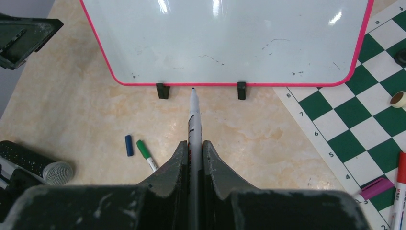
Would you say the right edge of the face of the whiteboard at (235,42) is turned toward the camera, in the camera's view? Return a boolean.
true
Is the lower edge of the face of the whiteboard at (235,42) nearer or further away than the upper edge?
further away
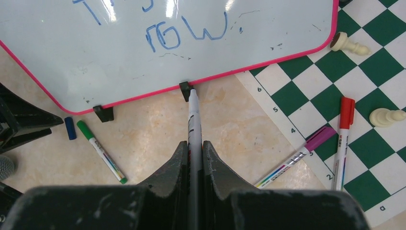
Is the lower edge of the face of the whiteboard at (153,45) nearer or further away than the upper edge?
further away
